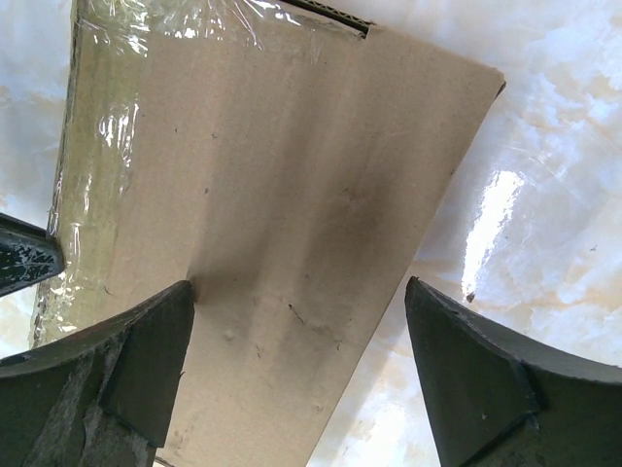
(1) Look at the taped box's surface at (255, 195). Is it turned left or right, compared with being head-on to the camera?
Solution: Left.
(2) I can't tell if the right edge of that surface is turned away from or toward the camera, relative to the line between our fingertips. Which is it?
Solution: Toward the camera.
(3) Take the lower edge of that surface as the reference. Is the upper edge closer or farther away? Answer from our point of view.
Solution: Closer.
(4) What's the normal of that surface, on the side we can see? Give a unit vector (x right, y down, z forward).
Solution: x=-0.22, y=0.28, z=-0.93
